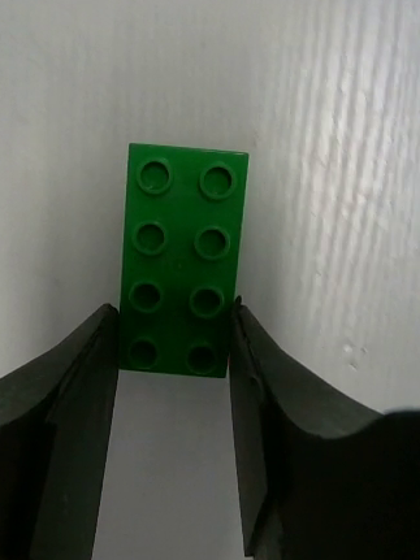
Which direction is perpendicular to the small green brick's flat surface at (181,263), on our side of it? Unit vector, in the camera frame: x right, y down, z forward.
(0.02, 0.18, -0.98)
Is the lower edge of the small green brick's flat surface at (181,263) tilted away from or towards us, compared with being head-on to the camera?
Away from us
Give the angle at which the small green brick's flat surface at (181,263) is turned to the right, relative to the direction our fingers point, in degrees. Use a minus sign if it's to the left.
-1
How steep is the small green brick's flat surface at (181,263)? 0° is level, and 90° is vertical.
6°
